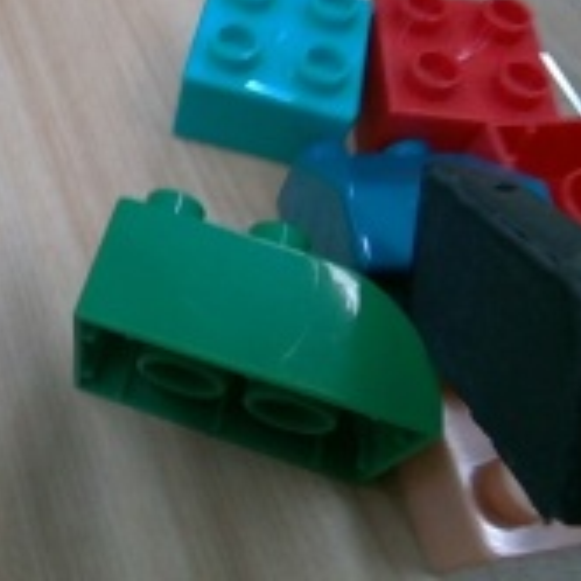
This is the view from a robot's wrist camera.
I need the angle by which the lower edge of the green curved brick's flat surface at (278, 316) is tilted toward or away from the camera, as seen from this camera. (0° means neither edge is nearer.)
20 deg toward the camera
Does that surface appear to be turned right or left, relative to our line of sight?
Right
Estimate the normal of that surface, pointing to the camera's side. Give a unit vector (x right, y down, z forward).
(0.23, -0.36, -0.90)
